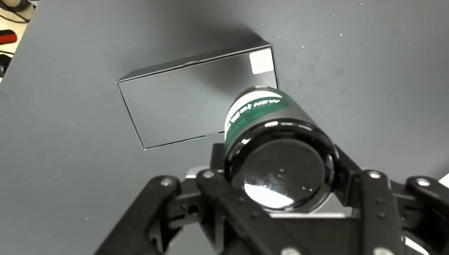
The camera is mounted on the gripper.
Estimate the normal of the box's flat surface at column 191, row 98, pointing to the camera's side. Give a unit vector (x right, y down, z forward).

[-0.01, 0.39, -0.92]

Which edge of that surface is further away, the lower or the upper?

lower

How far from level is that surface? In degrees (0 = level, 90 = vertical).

1°

